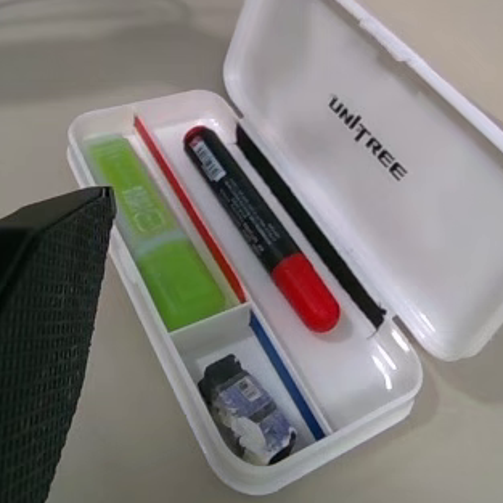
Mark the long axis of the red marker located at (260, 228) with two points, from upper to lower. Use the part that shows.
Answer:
(192, 128) and (330, 329)
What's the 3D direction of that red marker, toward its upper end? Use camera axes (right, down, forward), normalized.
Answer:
[-0.47, -0.71, 0.52]
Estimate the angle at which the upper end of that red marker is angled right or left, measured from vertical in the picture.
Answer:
34° left.
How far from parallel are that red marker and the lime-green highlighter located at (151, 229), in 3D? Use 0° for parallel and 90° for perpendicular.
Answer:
1°.
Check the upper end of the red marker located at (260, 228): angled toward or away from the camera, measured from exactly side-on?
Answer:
Away.
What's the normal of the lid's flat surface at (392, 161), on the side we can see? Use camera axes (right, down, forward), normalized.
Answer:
[-0.85, 0.19, -0.49]
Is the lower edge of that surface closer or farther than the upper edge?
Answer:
Farther.
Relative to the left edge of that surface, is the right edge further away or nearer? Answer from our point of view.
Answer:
Nearer.
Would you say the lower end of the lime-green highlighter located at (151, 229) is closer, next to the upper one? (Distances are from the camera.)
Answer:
Yes.
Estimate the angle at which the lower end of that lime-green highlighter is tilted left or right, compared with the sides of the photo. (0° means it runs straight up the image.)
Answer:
28° right.
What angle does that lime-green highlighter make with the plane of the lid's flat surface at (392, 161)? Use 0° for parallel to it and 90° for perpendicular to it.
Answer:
1°.
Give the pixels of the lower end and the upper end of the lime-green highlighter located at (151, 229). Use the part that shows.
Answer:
(200, 322) and (103, 136)
